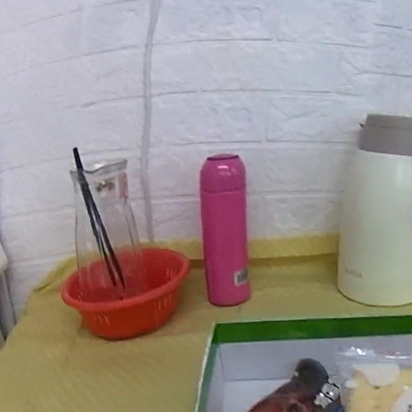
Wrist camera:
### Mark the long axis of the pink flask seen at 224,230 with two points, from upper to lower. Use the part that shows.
223,154 and 229,305

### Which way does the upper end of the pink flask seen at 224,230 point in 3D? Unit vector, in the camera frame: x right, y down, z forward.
x=-0.06, y=-0.98, z=-0.19

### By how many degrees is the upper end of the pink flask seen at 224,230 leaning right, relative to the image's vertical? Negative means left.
-2

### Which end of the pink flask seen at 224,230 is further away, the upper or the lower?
the lower end

